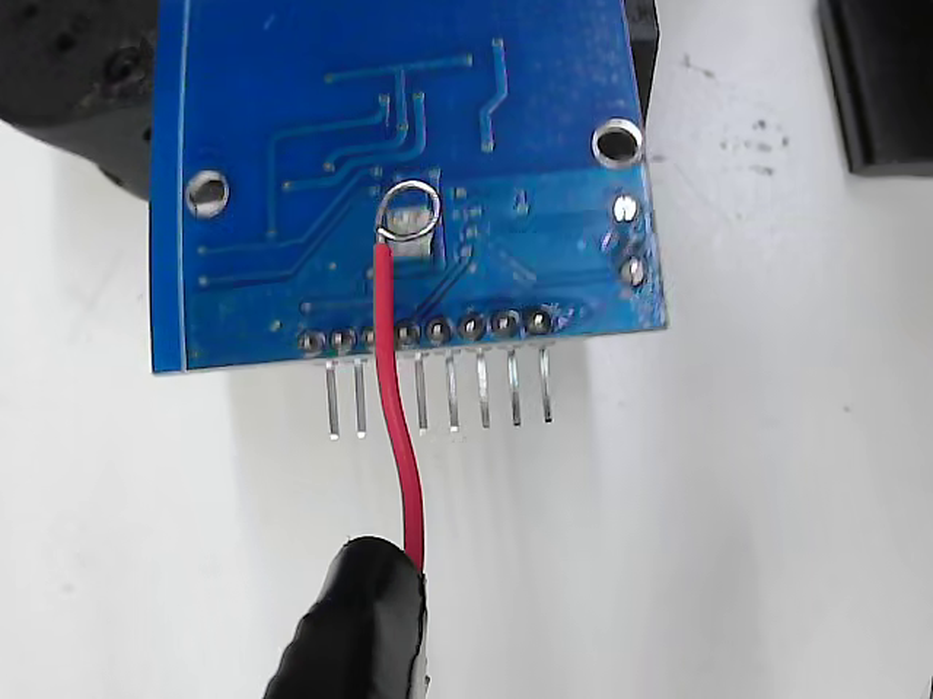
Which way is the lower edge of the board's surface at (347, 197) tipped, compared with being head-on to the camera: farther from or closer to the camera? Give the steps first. Normal (right, down, forward): x=-0.12, y=-0.11, z=-0.99
Result: closer to the camera
